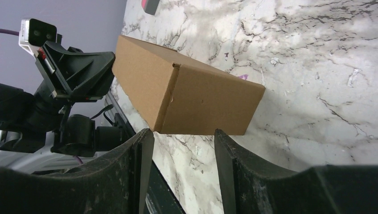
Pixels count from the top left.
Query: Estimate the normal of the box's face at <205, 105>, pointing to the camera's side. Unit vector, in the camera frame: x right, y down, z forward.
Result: [0.46, 0.43, -0.77]
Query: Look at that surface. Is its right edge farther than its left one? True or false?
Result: true
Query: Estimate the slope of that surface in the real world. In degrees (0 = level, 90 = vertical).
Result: 89°
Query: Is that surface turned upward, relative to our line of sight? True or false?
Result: false
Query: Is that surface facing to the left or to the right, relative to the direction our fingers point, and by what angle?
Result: to the right by 30°
